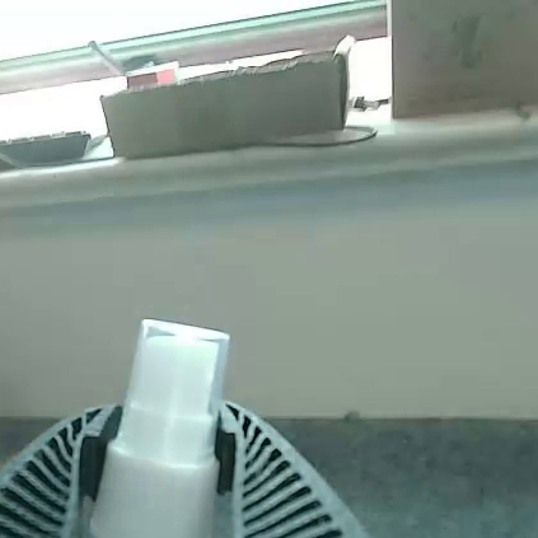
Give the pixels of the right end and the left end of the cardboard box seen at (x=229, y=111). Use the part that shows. (x=356, y=87) and (x=108, y=134)
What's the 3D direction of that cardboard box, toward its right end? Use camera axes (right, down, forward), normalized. [0.99, -0.11, -0.10]
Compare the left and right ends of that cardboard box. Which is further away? left
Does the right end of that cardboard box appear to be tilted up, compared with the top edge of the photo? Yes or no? yes
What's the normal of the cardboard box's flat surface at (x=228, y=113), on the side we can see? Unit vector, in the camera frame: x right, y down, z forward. [-0.05, 0.41, -0.91]
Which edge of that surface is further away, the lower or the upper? lower
